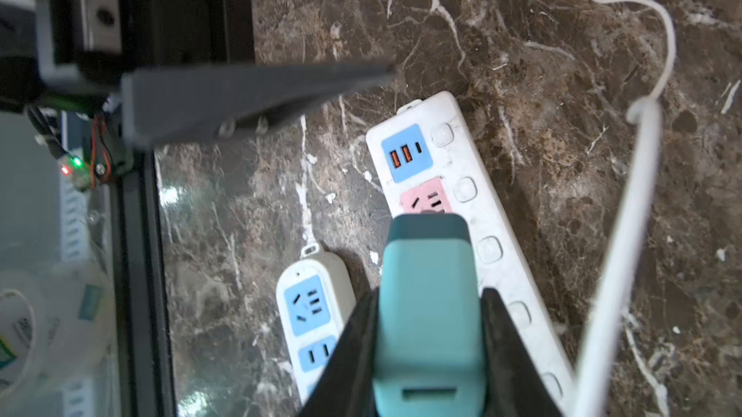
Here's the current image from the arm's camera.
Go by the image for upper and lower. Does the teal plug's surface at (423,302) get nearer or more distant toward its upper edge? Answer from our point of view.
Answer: More distant
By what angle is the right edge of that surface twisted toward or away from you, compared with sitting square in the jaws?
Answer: 0°
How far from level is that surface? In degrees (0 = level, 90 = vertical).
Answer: 48°
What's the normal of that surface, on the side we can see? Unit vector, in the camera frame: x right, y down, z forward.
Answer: x=-0.11, y=-0.69, z=-0.72
